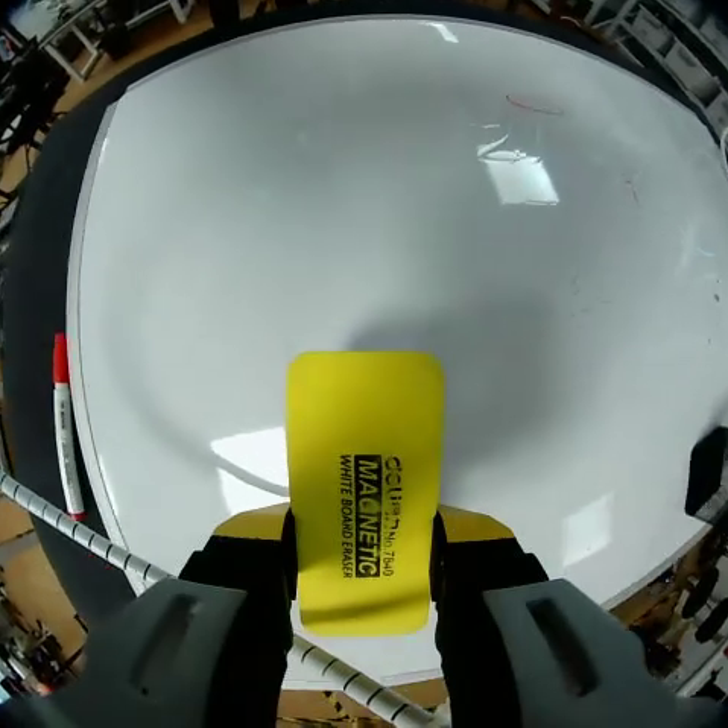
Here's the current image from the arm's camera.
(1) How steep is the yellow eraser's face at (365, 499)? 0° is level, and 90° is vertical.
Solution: 5°
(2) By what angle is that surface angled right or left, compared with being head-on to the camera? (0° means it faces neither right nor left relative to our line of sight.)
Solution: 2° right
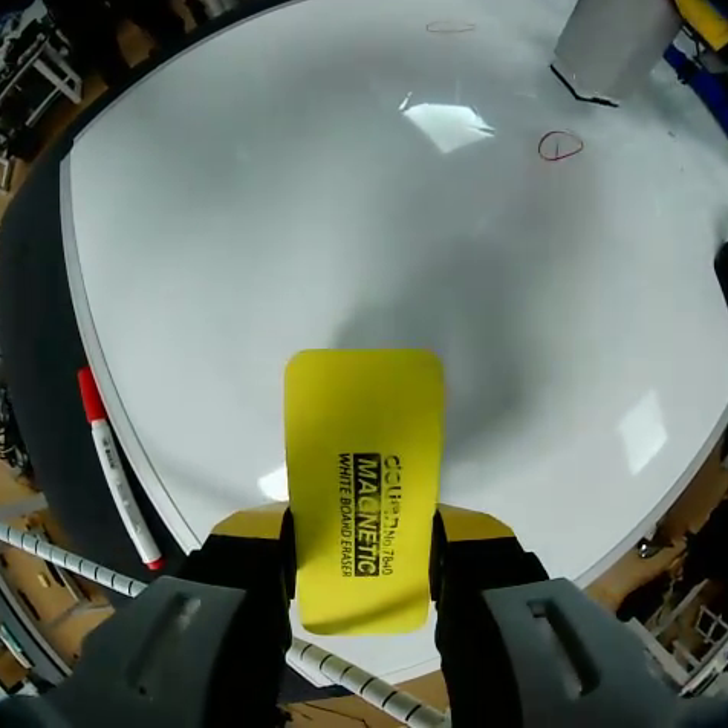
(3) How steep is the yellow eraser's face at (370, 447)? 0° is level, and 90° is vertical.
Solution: 5°
